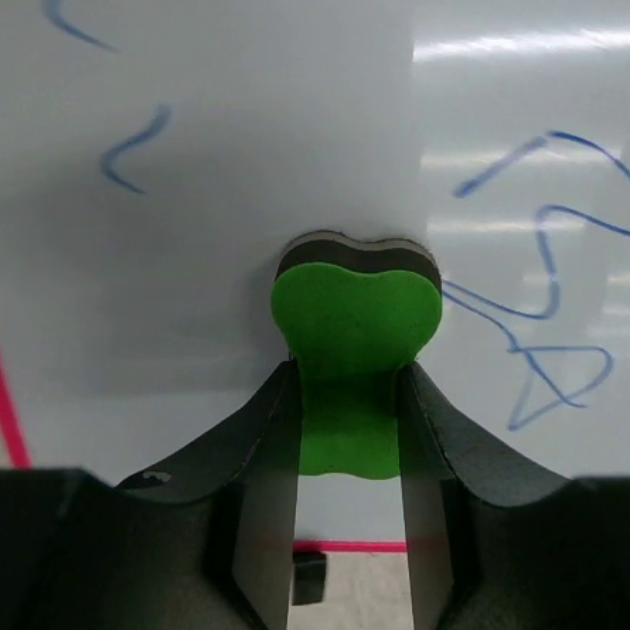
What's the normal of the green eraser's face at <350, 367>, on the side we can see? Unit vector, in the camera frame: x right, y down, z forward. [-0.04, 0.51, -0.86]
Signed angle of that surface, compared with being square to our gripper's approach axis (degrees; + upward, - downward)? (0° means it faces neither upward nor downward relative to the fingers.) 21
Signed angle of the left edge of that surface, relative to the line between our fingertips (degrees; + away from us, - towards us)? -2
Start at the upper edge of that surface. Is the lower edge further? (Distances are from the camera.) yes
